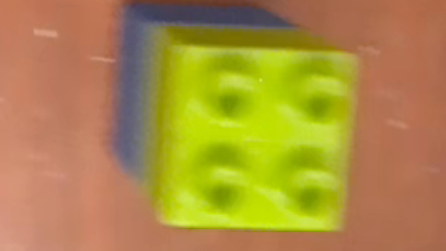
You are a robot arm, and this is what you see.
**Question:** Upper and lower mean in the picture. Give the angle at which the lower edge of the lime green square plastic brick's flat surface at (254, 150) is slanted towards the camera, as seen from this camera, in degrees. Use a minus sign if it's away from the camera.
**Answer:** -18

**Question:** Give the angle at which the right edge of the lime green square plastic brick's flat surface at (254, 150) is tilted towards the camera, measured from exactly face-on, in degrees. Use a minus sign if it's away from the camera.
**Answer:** -21

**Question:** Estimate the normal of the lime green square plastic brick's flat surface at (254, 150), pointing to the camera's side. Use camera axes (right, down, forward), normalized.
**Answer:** [0.32, 0.27, -0.91]

